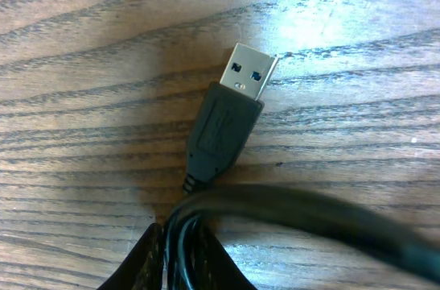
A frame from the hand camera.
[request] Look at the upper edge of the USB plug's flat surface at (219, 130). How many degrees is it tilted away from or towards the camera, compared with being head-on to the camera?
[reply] Towards by 11 deg
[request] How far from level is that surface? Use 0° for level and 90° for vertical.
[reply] 7 deg
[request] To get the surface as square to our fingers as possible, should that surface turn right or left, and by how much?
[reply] Turn it right by 14 deg
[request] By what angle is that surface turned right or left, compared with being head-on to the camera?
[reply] Left by 6 deg
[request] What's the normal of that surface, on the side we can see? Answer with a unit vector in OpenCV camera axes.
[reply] [-0.11, 0.24, -0.97]
